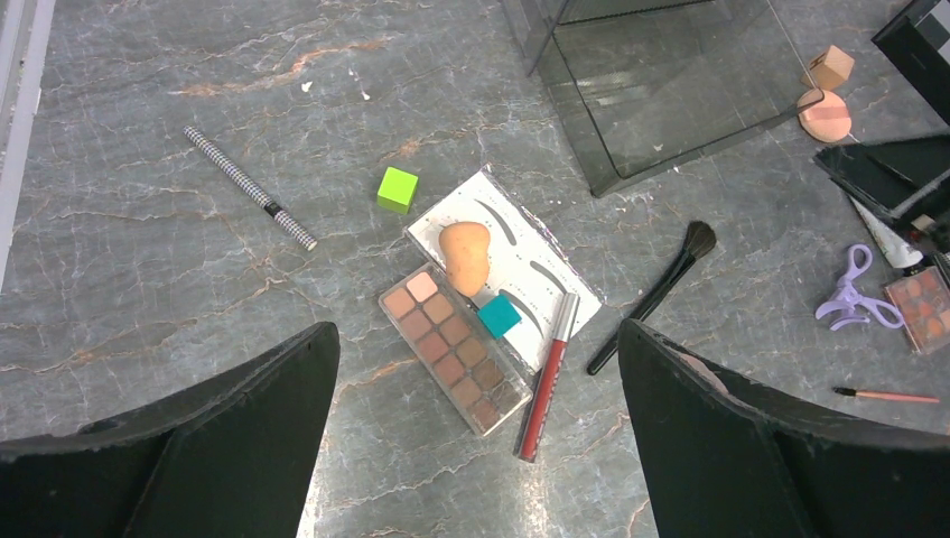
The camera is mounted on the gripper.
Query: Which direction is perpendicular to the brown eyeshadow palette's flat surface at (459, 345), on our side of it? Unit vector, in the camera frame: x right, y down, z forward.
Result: x=0.18, y=-0.22, z=-0.96
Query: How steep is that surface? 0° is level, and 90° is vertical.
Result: 1°
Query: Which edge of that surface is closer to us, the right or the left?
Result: the left edge
